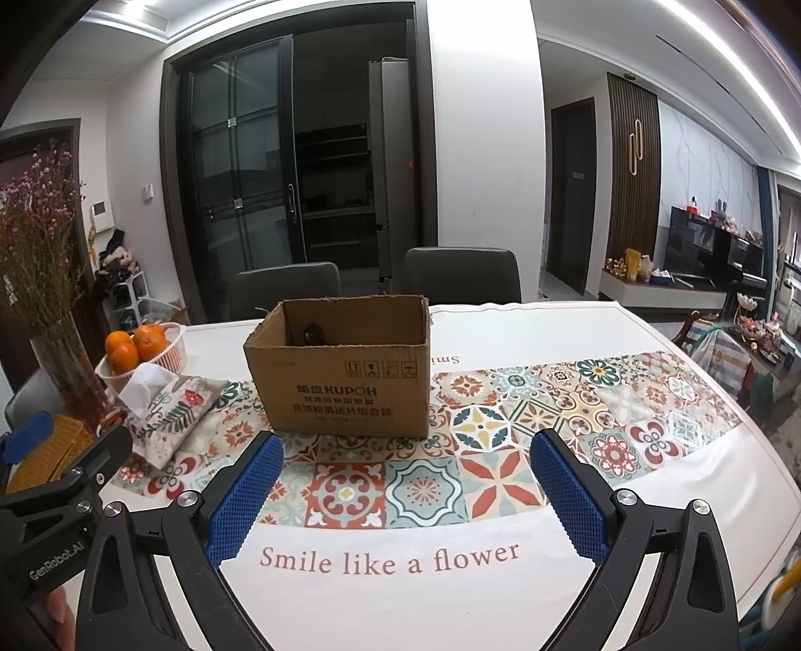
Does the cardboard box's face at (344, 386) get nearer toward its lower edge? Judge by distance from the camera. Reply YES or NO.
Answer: NO
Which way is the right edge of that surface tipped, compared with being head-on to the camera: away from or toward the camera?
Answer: Toward
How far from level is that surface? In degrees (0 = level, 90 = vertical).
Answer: 89°
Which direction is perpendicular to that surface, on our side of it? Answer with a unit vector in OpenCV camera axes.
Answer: [-0.07, 0.47, -0.88]
